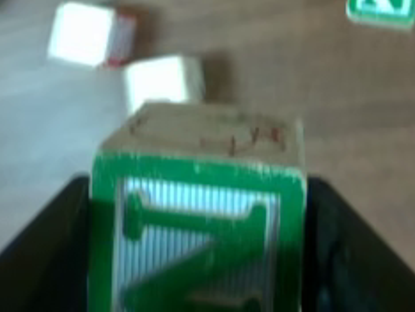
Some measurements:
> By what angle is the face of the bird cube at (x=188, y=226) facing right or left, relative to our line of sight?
10 degrees left.
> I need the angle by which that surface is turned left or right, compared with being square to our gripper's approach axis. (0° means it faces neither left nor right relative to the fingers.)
8 degrees left.
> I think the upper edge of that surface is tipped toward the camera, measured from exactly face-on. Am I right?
Yep.
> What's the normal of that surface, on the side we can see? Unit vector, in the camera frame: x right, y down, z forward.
(-0.12, 0.33, -0.94)
